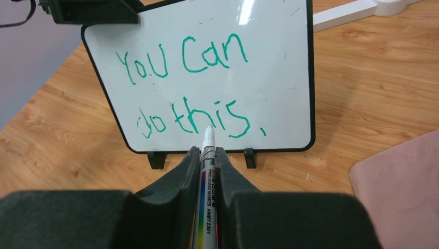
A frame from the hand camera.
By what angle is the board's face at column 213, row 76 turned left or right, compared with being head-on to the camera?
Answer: 16° left.
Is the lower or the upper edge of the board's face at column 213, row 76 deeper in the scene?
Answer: Lower.
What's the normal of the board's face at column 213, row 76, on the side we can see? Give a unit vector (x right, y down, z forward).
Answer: (-0.25, 0.44, -0.86)
